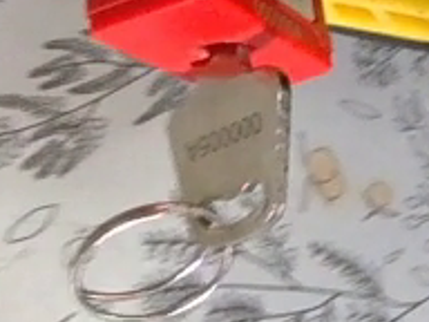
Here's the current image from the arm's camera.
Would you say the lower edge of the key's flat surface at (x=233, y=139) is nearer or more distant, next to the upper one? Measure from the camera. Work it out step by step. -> Normal (right, down, forward): x=-0.74, y=-0.08, z=-0.67
Result: Nearer
